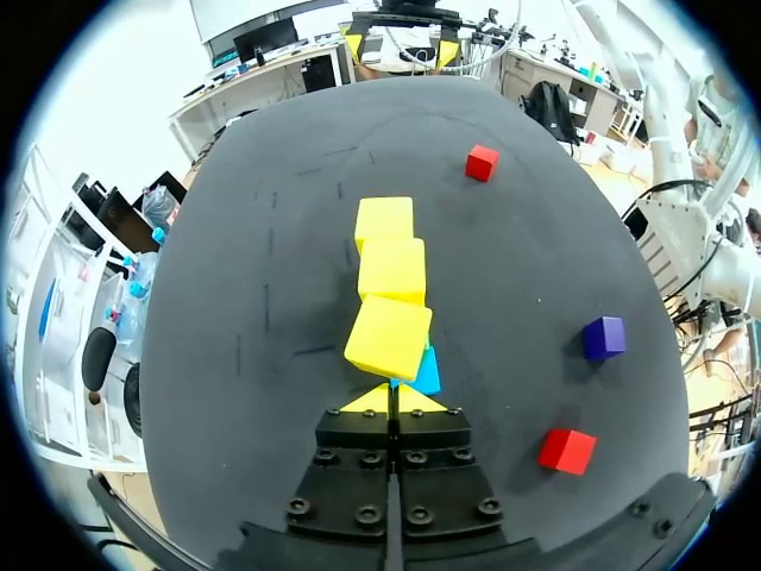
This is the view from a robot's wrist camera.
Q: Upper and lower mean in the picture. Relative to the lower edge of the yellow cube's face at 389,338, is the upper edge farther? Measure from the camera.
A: Yes
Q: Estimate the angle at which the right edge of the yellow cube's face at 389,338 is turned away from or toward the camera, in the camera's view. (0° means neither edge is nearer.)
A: 1° toward the camera
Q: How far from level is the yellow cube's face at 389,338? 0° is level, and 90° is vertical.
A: 4°
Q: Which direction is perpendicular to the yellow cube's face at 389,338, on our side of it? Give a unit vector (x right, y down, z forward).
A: [-0.06, -0.40, -0.92]
